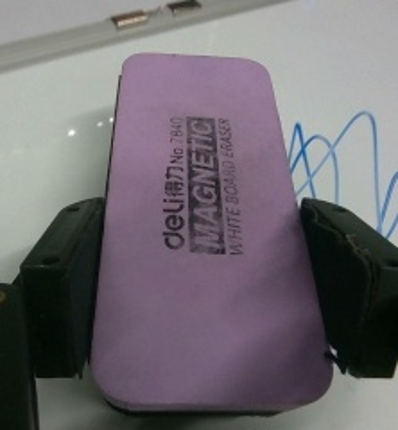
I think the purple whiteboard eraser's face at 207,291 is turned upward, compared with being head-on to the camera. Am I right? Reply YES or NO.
YES
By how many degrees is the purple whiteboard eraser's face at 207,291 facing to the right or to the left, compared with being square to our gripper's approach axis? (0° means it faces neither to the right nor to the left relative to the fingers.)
8° right
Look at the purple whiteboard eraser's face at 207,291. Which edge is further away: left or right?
right
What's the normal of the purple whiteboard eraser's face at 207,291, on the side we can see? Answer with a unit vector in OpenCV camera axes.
x=0.18, y=-0.44, z=-0.88
